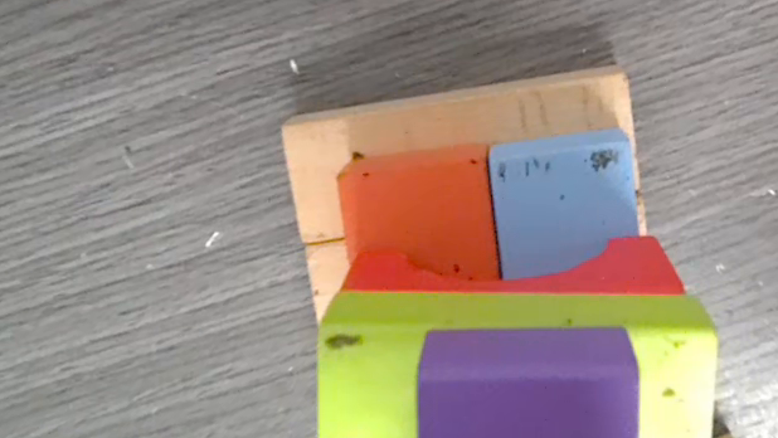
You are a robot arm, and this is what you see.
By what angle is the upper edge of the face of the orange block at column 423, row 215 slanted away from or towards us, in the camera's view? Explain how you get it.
Normal (right, down, forward): x=-0.10, y=0.22, z=-0.97
Result: towards us by 13°
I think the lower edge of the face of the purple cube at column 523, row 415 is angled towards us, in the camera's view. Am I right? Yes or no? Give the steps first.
Normal (right, down, forward): x=-0.14, y=0.23, z=-0.96
Result: no
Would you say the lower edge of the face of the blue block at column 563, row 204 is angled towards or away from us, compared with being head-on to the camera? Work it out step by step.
Normal (right, down, forward): x=-0.12, y=0.20, z=-0.97
Result: away from us
